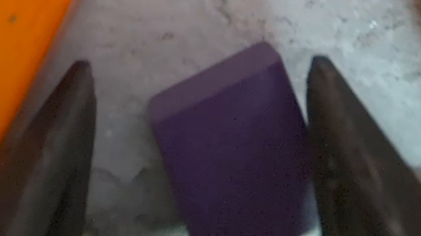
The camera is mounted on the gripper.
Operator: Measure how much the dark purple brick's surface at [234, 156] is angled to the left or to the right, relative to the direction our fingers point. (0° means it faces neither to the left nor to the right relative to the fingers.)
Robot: right by 7 deg
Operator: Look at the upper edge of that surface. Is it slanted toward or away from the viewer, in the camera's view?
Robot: toward
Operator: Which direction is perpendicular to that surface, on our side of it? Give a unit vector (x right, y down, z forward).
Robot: [0.11, 0.34, -0.94]
